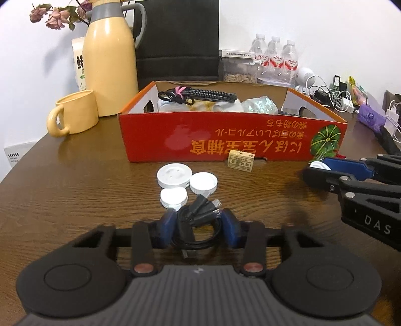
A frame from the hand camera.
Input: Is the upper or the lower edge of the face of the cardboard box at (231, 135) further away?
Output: lower
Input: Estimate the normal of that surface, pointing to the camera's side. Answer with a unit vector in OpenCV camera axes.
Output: (0.04, 0.61, -0.79)
